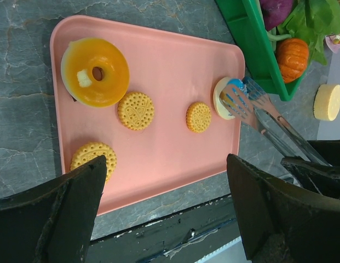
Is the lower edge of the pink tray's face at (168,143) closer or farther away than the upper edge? Farther away
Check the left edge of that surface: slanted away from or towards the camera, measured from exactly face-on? Towards the camera
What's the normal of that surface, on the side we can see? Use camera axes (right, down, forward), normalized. [0.61, 0.18, -0.77]
